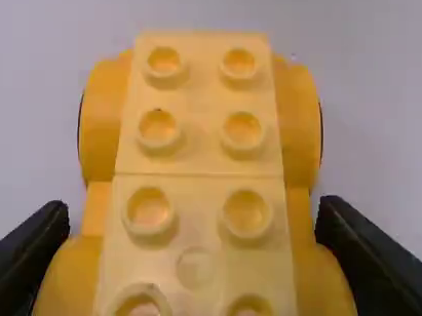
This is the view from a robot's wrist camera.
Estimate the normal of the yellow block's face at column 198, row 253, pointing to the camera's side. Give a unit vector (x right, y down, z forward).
[0.06, -0.43, -0.90]
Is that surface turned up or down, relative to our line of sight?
Up
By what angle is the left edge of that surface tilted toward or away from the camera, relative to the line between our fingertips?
Toward the camera by 3 deg
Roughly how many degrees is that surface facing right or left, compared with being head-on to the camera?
Right by 2 deg
